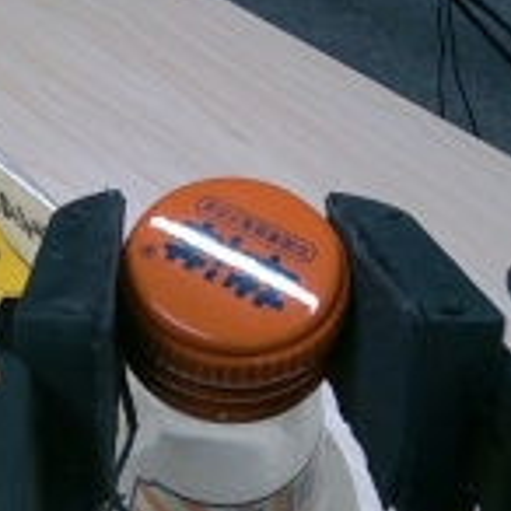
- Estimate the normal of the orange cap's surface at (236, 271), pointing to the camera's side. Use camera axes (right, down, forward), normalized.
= (0.10, -0.67, -0.73)
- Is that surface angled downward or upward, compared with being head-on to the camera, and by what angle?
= 41° upward
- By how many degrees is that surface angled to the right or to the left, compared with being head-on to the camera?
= 7° to the right
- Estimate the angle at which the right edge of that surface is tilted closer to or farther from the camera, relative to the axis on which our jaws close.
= 0°
